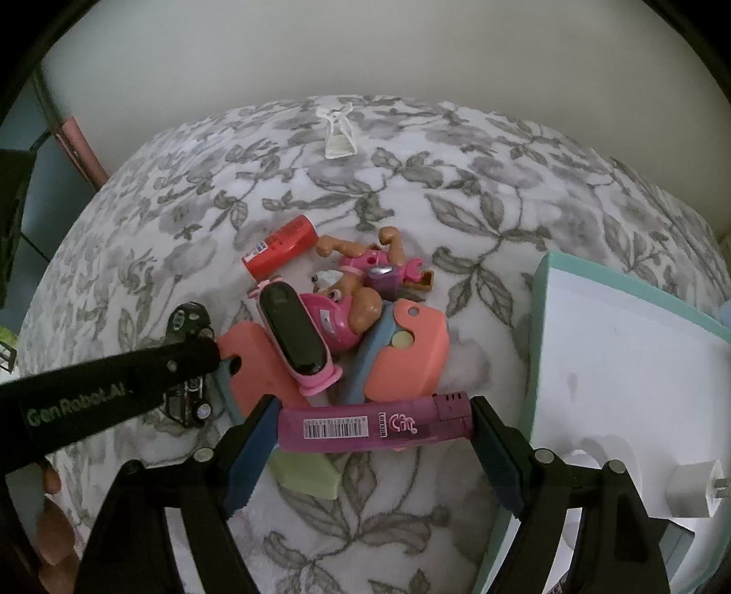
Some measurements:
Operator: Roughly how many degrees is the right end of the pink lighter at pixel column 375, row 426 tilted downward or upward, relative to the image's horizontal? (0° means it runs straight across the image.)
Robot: 5 degrees up
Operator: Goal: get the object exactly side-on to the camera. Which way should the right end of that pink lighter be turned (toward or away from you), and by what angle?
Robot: Turn it 4 degrees away from me
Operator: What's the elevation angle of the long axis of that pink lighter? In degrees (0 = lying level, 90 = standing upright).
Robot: 2 degrees
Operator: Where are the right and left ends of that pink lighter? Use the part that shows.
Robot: column 471, row 413 and column 278, row 431
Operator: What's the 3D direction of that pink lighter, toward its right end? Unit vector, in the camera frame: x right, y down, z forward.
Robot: (0.99, -0.12, -0.04)
